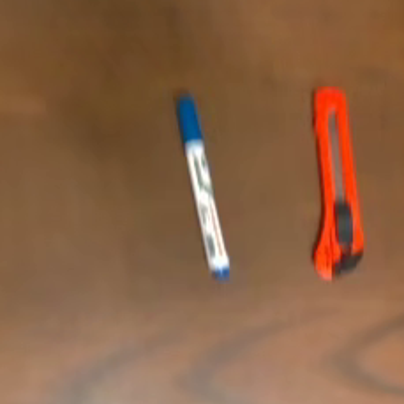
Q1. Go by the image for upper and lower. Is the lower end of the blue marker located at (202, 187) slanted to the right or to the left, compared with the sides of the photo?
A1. To the right.

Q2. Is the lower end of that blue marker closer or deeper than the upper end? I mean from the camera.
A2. Closer.

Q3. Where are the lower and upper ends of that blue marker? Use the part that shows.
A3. (220, 280) and (184, 95)

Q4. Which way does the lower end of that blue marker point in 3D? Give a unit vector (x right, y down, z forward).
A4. [0.19, 0.97, -0.13]

